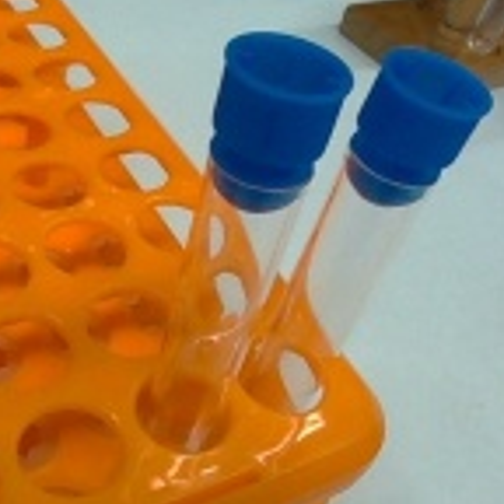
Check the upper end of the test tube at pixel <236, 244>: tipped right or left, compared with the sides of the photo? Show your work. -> Ends: upper <295, 37>; lower <177, 449>
Result: Right
